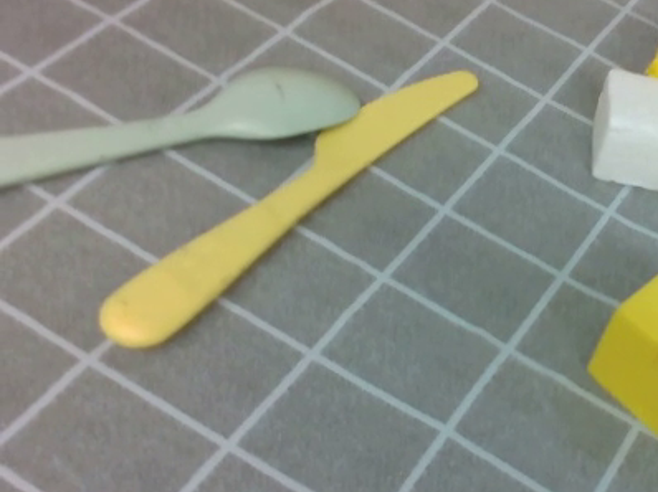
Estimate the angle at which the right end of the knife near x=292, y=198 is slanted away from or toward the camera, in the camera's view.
Away by 38 degrees.
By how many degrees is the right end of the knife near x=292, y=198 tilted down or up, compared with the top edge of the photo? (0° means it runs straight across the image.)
Up by 39 degrees.
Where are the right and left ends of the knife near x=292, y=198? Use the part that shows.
x=463, y=60 and x=112, y=341
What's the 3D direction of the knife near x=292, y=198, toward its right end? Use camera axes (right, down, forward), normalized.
[0.60, -0.55, 0.58]
